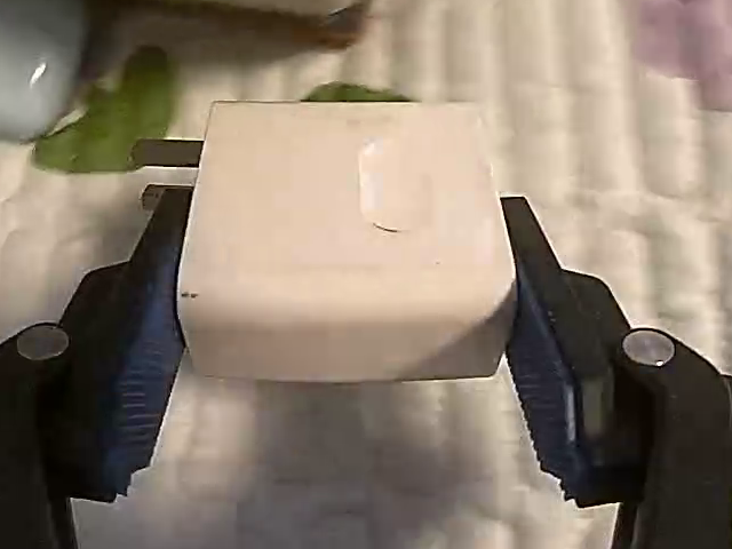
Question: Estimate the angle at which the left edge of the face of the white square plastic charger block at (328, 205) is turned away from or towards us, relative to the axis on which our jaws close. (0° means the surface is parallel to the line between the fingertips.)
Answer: away from us by 1°

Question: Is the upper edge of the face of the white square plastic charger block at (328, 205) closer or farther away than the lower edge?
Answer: farther away

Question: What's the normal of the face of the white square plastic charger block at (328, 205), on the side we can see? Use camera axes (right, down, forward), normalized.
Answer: x=0.02, y=-0.55, z=-0.84

